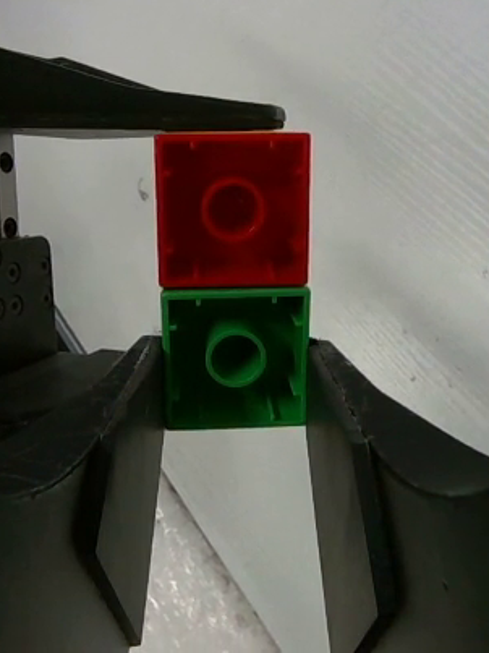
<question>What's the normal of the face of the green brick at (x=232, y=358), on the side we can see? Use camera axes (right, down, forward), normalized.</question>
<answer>[0.11, 0.24, -0.96]</answer>
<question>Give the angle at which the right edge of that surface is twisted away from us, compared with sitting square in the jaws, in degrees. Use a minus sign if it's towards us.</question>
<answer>7</answer>
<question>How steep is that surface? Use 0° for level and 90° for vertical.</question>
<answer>45°</answer>
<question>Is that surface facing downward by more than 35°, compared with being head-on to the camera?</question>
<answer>no</answer>
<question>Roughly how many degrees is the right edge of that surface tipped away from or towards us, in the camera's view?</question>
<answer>away from us by 6°</answer>
